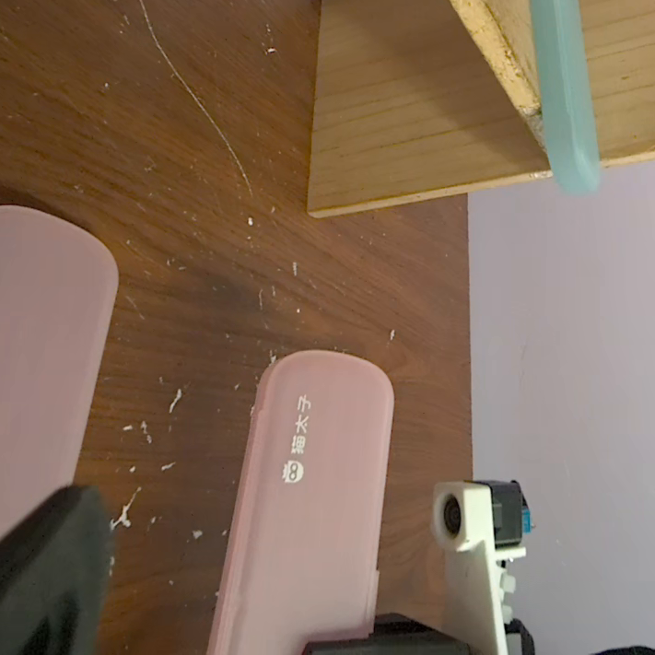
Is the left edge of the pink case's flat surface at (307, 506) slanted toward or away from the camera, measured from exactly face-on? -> Toward the camera.
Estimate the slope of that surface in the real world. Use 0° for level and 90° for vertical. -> 17 deg.
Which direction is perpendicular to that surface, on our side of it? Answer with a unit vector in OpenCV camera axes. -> [0.65, -0.05, -0.76]
